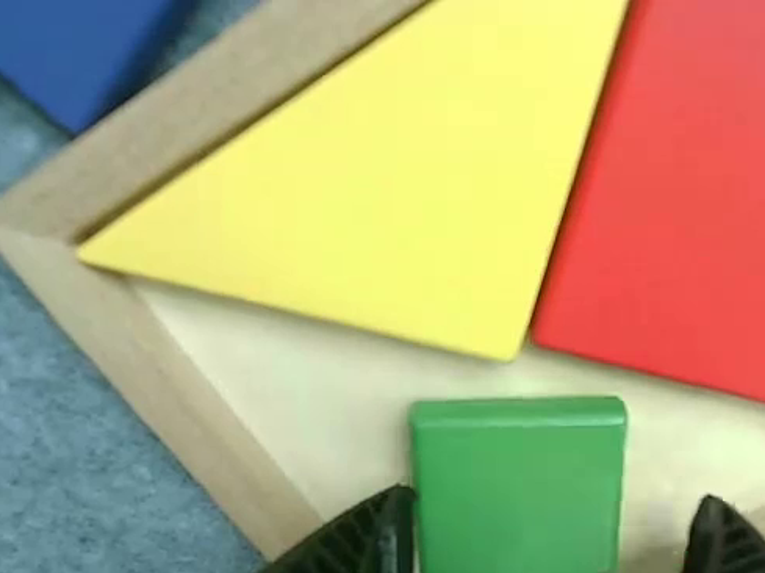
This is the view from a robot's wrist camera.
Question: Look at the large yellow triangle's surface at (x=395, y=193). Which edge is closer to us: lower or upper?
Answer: Upper

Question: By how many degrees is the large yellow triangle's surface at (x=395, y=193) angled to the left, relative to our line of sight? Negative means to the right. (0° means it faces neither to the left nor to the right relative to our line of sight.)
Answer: 7

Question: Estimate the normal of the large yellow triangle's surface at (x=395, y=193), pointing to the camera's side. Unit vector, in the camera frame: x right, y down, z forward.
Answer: (-0.13, 0.29, -0.95)

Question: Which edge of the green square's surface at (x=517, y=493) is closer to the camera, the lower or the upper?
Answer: Upper

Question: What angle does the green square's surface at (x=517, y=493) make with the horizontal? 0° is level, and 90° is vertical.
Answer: 1 degree

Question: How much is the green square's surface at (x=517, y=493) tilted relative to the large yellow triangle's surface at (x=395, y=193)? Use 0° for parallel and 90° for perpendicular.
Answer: 1 degree

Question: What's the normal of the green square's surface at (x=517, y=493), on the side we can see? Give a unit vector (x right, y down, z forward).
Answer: (-0.13, 0.31, -0.94)

